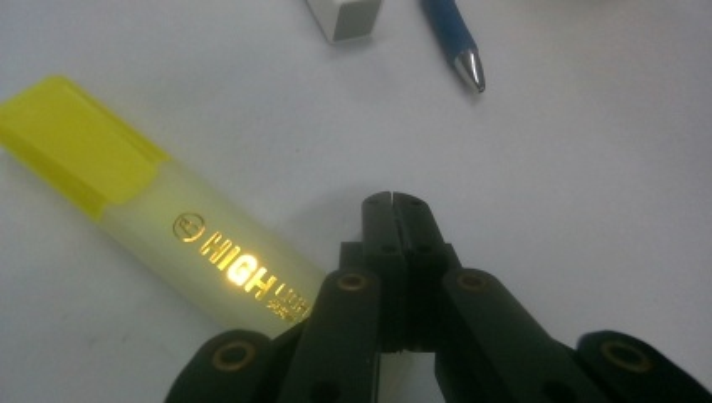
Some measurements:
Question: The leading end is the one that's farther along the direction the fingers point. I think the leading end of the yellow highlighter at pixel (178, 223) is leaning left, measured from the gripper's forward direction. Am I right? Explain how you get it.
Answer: Ends: left (16, 94); right (302, 322)
Axis, right to left (right, down, forward): x=-0.80, y=-0.59, z=0.09
Fingers: x=0.00, y=-0.32, z=0.95
Result: yes

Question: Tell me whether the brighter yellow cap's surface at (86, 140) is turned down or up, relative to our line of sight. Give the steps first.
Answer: Normal (right, down, forward): x=0.20, y=-0.39, z=-0.90
Result: up

